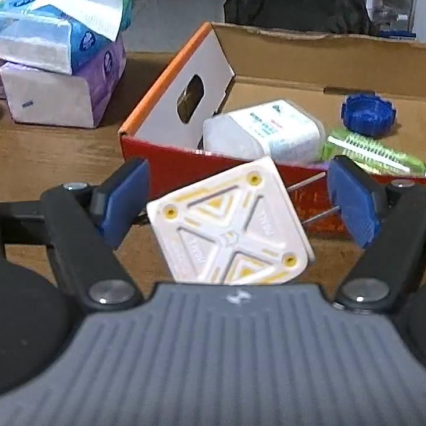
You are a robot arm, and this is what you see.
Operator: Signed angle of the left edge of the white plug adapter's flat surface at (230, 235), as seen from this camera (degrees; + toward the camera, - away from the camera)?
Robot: -4
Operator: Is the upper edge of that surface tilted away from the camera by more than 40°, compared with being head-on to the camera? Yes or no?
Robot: No
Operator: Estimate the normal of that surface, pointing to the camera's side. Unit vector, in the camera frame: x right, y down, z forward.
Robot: (-0.10, -0.38, -0.92)
